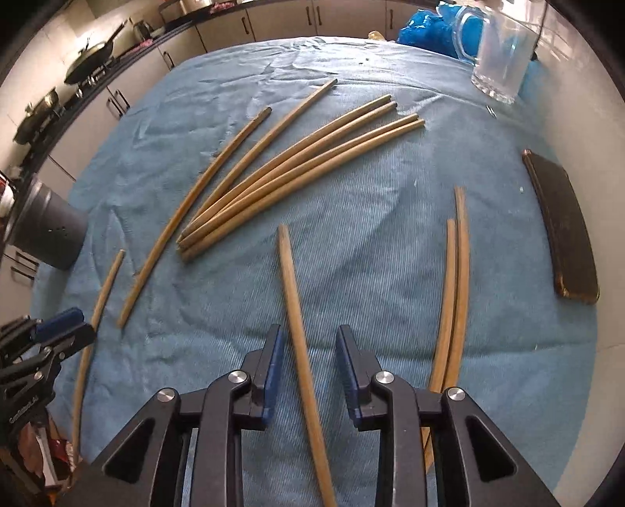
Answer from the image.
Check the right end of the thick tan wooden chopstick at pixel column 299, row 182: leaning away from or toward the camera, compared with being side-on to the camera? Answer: away from the camera
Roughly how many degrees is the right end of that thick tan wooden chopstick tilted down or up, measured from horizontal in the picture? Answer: 30° up
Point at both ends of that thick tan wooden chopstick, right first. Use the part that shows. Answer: column 423, row 121 and column 183, row 260
